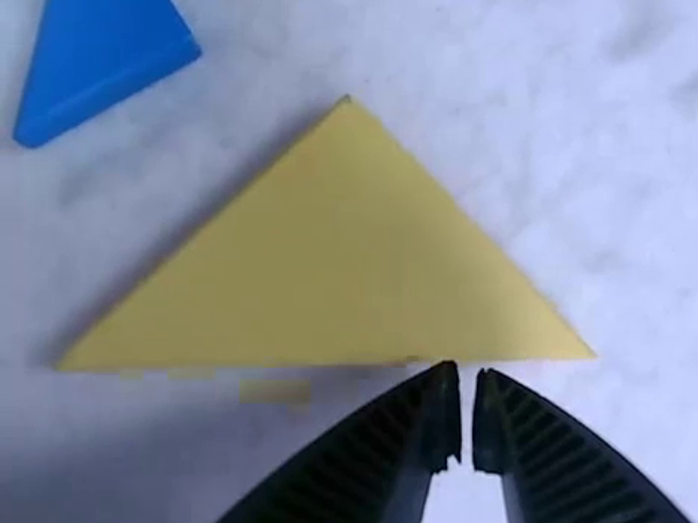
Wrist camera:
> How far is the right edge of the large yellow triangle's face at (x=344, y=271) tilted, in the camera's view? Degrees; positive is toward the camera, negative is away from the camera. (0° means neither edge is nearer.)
-2
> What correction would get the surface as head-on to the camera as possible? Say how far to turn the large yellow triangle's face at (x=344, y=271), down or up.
turn it 1° down
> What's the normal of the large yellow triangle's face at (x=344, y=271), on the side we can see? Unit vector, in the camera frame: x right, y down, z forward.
(0.04, -0.04, -1.00)
